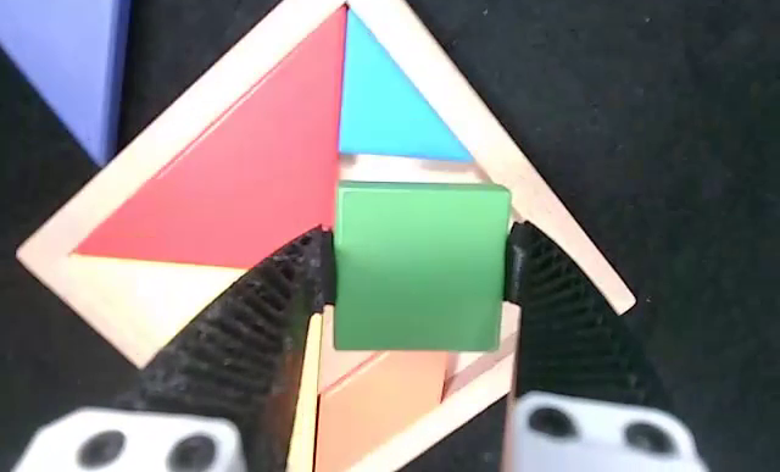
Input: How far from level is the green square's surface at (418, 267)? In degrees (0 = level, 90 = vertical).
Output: 4°.
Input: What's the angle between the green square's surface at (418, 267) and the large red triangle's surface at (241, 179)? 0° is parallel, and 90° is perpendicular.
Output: 4°.
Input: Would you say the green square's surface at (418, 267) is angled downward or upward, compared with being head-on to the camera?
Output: Down.
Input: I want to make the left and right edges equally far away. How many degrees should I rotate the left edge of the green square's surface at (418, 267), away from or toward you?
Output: Turn it away from me by 4°.
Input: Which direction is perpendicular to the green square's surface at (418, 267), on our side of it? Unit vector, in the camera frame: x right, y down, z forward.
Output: x=0.02, y=0.34, z=-0.94
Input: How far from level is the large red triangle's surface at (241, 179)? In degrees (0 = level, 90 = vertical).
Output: 1°.
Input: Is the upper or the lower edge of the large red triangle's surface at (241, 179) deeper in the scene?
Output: Lower.
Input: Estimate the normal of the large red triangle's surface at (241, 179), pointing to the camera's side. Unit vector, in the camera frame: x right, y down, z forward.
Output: x=0.03, y=0.40, z=-0.91
